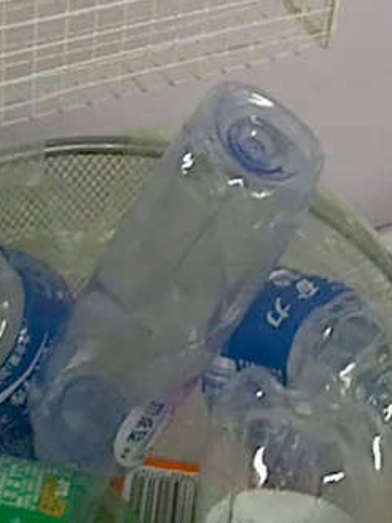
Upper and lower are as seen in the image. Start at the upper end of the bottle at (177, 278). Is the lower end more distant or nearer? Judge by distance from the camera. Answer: More distant.
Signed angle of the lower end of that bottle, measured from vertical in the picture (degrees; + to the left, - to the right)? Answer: 33
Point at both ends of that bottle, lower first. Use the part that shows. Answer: (54, 468) and (286, 108)
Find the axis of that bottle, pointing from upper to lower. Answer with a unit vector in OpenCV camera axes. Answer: (-0.43, 0.61, 0.67)
